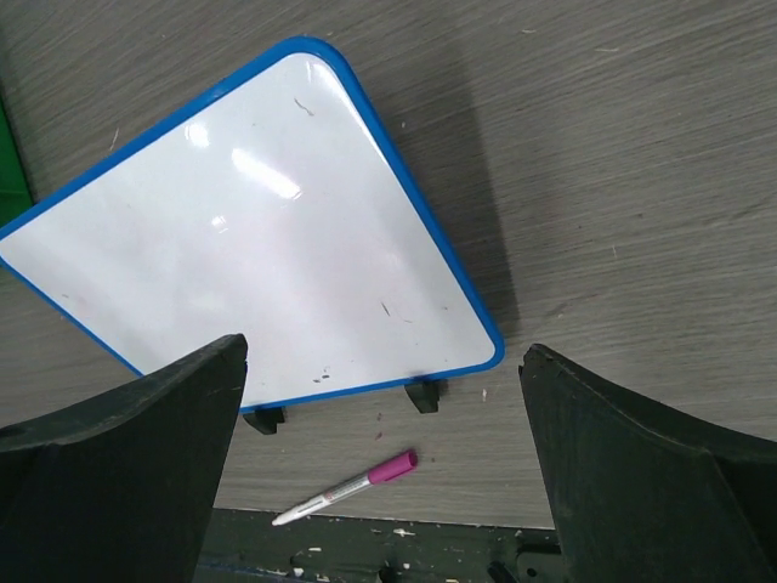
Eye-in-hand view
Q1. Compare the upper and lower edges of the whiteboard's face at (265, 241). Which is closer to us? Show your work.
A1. Normal (right, down, forward): x=-0.20, y=0.67, z=-0.71
Result: Upper

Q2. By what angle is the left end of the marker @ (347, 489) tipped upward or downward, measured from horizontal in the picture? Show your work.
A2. Ends: left (272, 523); right (417, 457)
Result: Down by 24°

